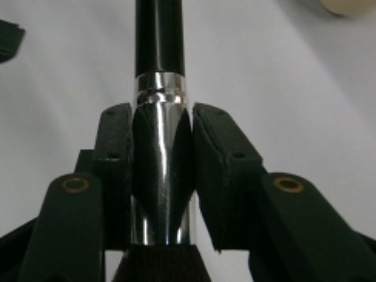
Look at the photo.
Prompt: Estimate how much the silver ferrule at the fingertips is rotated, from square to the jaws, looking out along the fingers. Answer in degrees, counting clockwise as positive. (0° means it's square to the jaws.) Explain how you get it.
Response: Ends: upper (160,72); lower (167,244)
Axis, lower to upper (right, down, forward): x=-0.05, y=-0.98, z=0.17
Fingers: x=-0.15, y=-0.39, z=0.91
Result: -1

